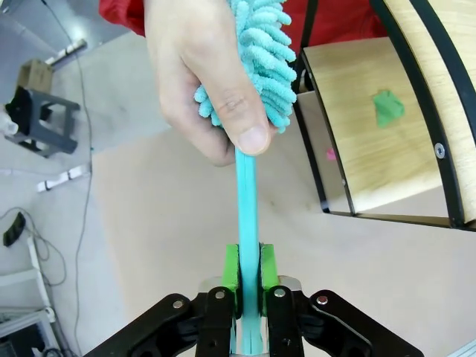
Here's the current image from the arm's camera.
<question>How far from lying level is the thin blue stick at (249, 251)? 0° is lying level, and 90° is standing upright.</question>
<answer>2°</answer>
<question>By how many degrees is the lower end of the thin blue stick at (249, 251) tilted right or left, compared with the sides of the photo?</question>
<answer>right by 2°</answer>
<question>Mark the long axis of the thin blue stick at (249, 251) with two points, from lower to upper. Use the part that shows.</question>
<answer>(252, 355) and (245, 148)</answer>
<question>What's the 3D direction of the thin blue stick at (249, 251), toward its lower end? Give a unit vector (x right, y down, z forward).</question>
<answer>(0.03, 0.99, -0.14)</answer>
